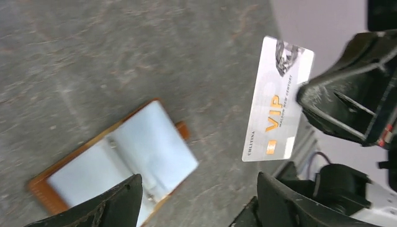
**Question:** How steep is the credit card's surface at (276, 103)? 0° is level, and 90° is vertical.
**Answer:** 28 degrees.

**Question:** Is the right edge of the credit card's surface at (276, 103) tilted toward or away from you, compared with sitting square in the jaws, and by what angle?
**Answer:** 29 degrees away from me.

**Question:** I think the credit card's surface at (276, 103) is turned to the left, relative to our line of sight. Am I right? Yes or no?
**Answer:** No.

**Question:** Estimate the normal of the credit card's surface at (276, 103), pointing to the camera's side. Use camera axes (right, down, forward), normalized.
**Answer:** x=0.47, y=0.14, z=-0.87

